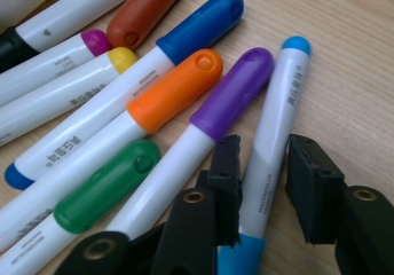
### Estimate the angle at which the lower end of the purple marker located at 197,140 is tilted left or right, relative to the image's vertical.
37° left.

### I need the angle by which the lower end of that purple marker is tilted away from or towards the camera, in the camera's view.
5° towards the camera.

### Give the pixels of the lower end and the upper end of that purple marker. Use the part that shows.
121,239 and 266,50

